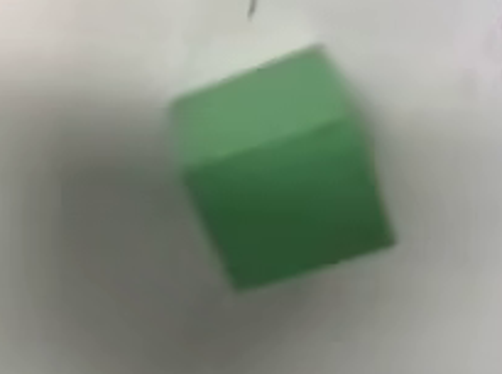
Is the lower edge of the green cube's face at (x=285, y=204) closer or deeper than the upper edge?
Deeper.

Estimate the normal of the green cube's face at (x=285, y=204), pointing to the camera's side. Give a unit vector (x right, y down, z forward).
(0.12, 0.43, -0.89)

